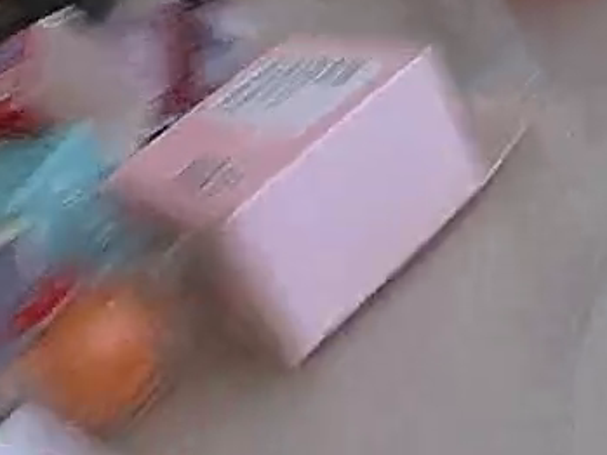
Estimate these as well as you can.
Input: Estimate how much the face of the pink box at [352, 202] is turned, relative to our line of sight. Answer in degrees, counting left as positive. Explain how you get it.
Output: Normal (right, down, forward): x=0.58, y=0.19, z=-0.79
Result: -39
